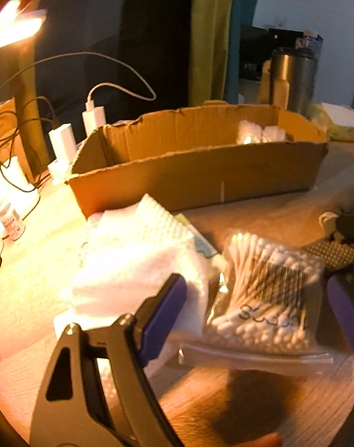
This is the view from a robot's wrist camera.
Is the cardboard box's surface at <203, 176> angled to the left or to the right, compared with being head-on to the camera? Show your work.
Normal (right, down, forward): (0.11, 0.80, -0.59)
Result: Right
